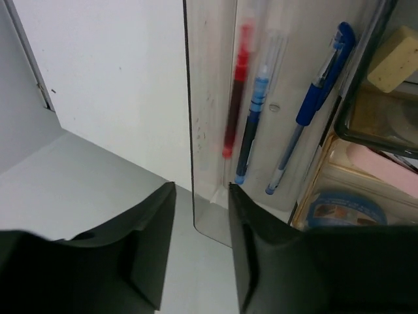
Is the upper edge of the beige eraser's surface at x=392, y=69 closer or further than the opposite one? Closer
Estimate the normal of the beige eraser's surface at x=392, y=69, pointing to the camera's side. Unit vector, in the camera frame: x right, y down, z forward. [-0.43, 0.53, -0.73]
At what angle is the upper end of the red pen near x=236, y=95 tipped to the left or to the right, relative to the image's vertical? To the right by 9 deg
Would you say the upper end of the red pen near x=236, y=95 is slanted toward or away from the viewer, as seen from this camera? Toward the viewer
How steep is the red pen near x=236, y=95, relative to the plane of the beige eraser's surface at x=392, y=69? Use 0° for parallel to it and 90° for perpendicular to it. 6 deg
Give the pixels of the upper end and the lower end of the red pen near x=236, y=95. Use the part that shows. x=248, y=24 and x=225, y=159
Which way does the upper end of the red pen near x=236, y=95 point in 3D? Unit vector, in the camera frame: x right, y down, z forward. [0.07, -0.71, -0.70]
